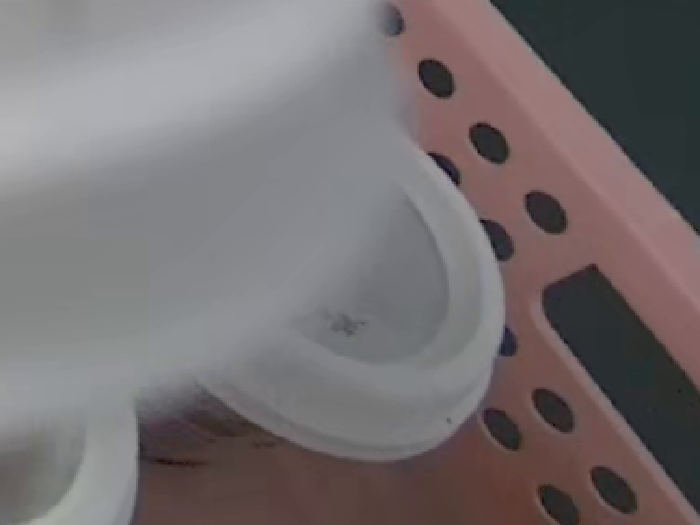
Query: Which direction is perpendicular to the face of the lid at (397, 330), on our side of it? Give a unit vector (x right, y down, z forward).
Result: x=0.57, y=-0.37, z=-0.73
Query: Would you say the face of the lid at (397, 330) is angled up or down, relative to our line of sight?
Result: up
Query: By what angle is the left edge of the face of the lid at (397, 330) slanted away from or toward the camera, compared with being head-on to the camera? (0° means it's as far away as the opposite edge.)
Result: 39 degrees toward
